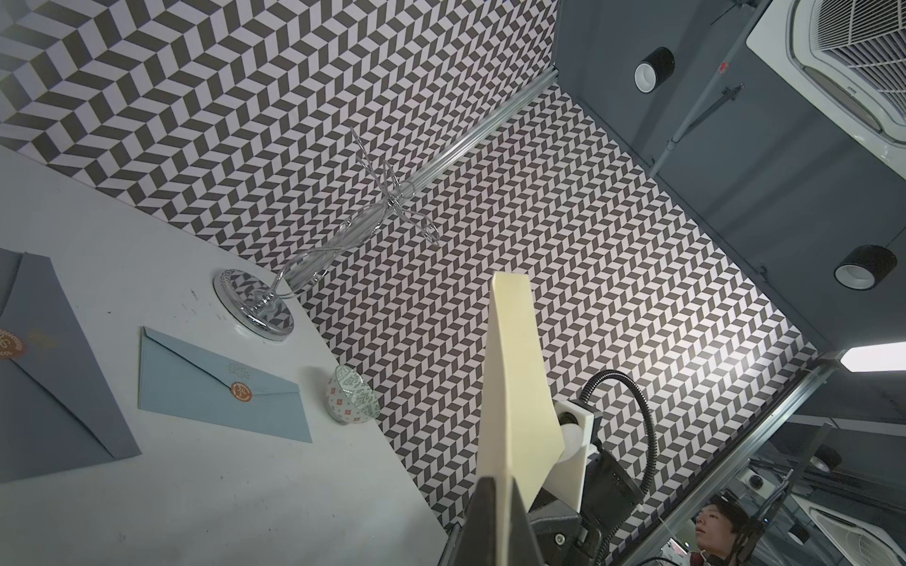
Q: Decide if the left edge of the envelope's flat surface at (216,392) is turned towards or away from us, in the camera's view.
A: Towards
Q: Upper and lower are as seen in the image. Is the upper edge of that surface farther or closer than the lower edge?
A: Farther
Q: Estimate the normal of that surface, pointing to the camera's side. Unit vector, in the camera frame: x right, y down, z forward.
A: (0.79, -0.61, 0.02)
